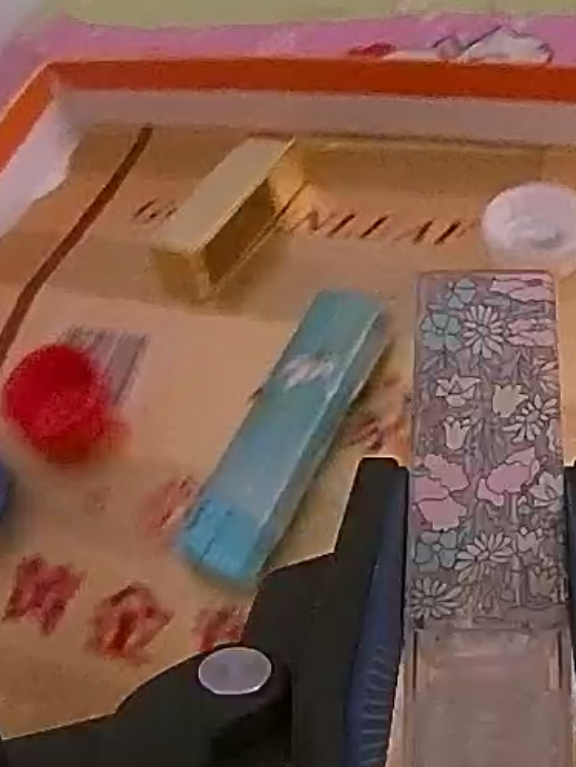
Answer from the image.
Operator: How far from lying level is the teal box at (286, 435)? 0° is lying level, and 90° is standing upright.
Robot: 4 degrees
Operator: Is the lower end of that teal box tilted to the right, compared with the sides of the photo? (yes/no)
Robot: no
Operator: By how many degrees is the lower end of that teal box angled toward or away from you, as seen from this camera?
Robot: toward me by 19 degrees
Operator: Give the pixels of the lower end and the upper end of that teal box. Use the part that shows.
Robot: (207, 577) and (368, 292)
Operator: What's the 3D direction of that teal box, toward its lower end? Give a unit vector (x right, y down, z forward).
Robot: (-0.47, 0.80, -0.36)
